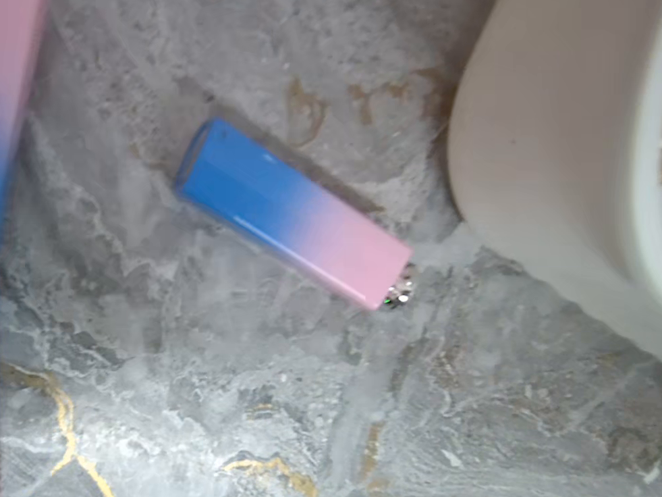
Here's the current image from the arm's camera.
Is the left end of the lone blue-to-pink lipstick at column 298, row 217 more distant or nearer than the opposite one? nearer
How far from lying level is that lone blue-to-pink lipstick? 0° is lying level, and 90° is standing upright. 0 degrees
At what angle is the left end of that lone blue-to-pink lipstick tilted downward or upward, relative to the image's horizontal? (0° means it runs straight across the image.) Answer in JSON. {"direction": "up", "degrees": 34}
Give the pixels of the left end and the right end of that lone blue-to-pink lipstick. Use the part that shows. column 189, row 145 and column 412, row 293
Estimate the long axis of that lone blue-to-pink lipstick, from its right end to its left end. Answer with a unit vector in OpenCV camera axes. x=-0.74, y=-0.49, z=-0.47
